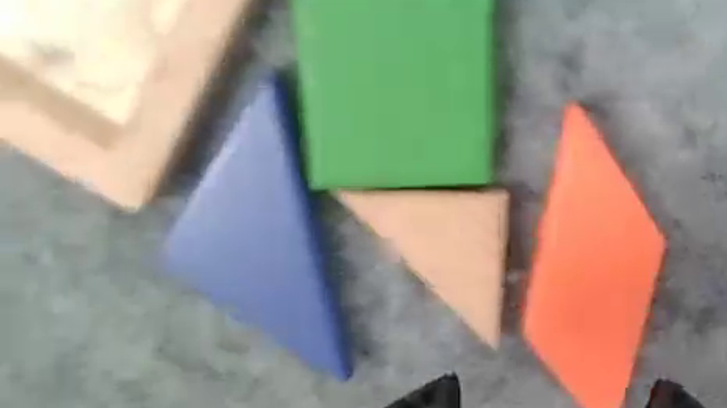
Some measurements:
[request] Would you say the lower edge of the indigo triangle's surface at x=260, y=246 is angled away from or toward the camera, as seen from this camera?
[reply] Away from the camera.
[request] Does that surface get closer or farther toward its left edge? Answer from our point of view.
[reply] Farther.
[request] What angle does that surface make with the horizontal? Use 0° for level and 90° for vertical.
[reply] 1°.
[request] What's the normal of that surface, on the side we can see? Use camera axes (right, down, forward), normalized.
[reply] x=-0.15, y=0.27, z=-0.95
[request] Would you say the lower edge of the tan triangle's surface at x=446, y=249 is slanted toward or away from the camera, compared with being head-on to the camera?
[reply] Away from the camera.
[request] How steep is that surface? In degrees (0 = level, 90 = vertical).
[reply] 2°.
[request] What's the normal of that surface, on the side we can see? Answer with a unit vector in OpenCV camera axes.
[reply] x=-0.13, y=0.26, z=-0.96
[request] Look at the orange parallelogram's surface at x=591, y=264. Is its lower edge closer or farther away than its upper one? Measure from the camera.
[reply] Farther away.
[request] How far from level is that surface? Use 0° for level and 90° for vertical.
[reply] 5°.
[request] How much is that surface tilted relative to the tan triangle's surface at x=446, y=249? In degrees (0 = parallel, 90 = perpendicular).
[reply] 3°.
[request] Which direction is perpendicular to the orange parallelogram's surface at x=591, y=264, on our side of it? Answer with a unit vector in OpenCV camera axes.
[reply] x=-0.10, y=0.22, z=-0.97
